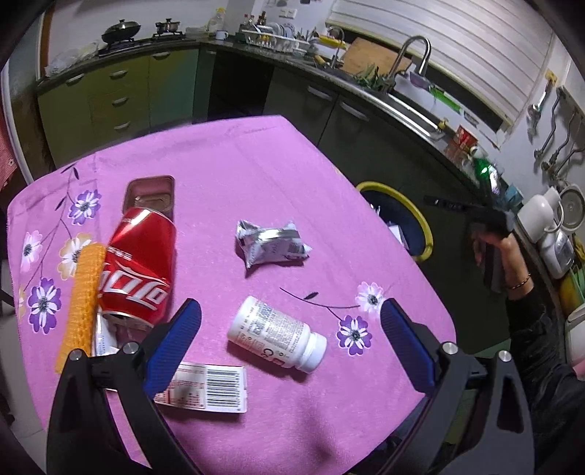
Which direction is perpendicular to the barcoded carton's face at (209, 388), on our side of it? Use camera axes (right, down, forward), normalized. x=0.27, y=-0.58, z=-0.76
